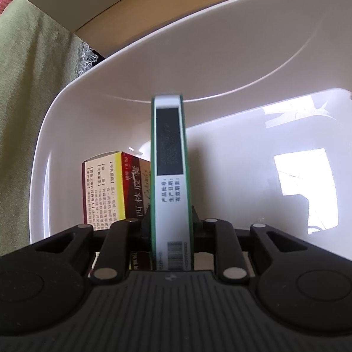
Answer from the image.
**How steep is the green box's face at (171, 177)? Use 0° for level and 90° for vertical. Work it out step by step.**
Normal (right, down, forward): [0.04, -0.30, -0.95]
Up: [-0.43, -0.13, -0.89]
Result: 30 degrees.

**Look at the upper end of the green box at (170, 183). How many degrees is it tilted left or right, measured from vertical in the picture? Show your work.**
Ends: upper (165, 95); lower (174, 271)
Result: Left by 3 degrees.

